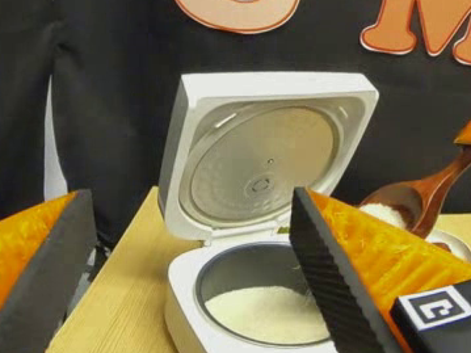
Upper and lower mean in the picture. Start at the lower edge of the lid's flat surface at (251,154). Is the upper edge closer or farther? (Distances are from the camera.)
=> closer
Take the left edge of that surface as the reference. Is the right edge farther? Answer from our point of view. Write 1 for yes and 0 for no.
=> 1
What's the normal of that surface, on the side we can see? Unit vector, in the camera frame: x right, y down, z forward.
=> [0.43, 0.68, -0.59]
